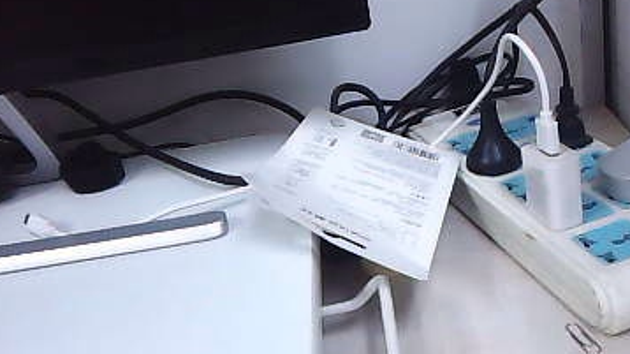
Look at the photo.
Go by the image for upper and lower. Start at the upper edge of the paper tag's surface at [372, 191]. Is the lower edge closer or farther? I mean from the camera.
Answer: closer
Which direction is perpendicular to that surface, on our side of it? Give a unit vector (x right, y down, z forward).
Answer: x=0.24, y=-0.86, z=-0.46
